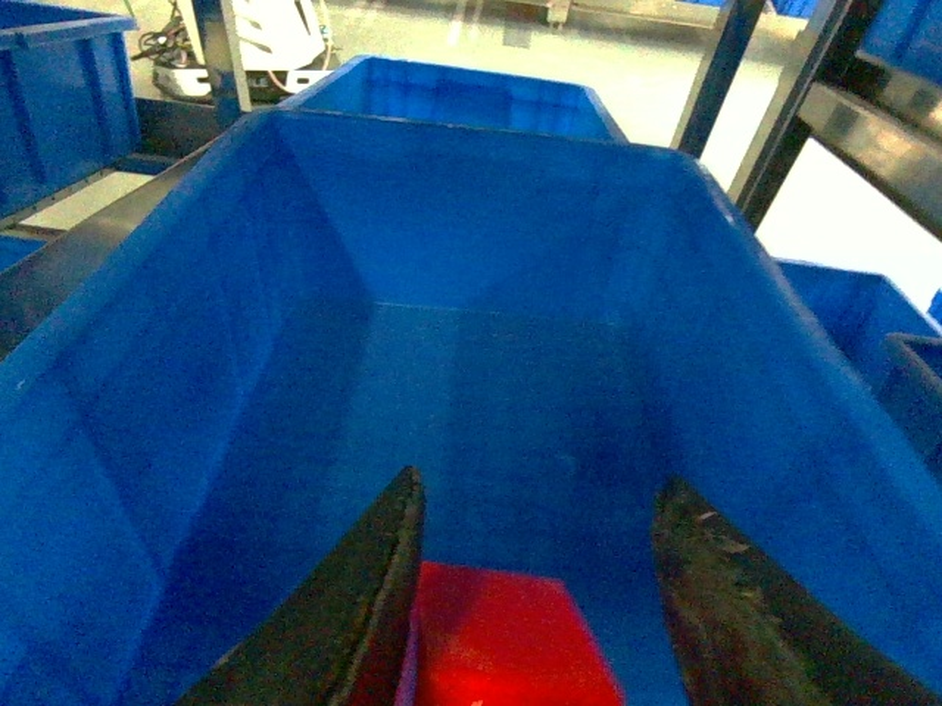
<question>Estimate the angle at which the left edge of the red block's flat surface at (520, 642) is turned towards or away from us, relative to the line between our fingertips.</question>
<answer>1 deg away</answer>
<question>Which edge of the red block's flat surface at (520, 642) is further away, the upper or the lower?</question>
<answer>upper</answer>
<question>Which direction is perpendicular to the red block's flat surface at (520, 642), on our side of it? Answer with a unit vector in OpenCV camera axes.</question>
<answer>(-0.01, -0.93, -0.36)</answer>
